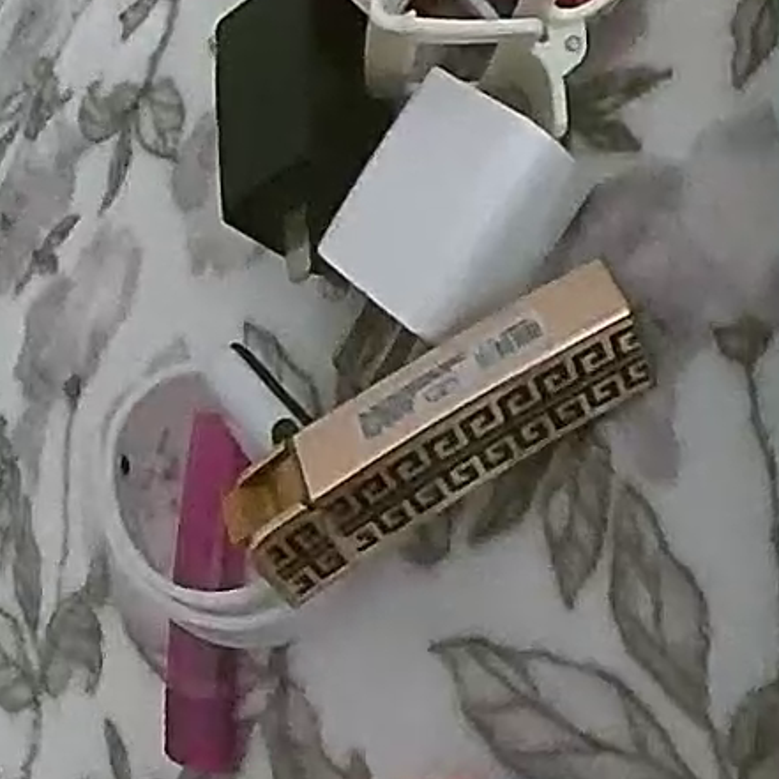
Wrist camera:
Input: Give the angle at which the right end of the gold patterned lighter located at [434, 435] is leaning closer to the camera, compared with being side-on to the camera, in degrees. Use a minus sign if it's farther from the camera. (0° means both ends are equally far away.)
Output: 5
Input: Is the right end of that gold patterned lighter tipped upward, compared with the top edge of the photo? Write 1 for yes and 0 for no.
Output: 1
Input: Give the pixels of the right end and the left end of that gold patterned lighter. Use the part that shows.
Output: [632, 314] and [246, 566]
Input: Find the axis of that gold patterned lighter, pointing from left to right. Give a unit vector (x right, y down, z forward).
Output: x=0.87, y=-0.49, z=-0.10
